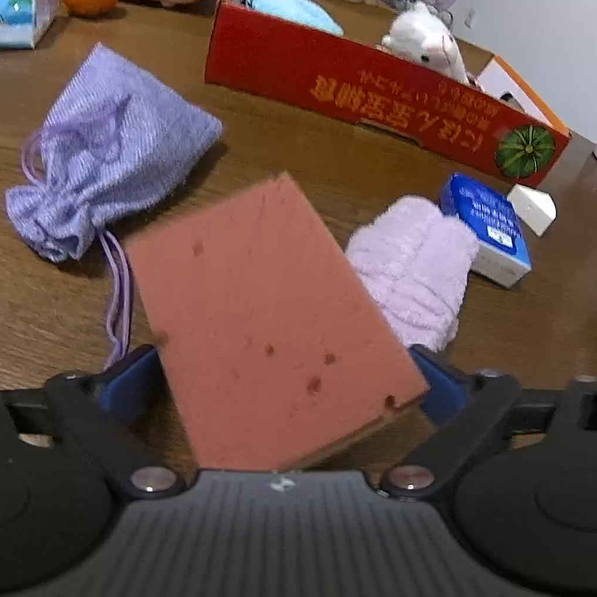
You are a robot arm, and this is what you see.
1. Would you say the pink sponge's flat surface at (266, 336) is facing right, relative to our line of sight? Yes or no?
No
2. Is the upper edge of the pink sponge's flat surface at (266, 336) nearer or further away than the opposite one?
Further away
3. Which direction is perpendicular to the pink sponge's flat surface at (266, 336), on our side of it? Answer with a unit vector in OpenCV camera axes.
x=-0.07, y=-0.48, z=-0.88
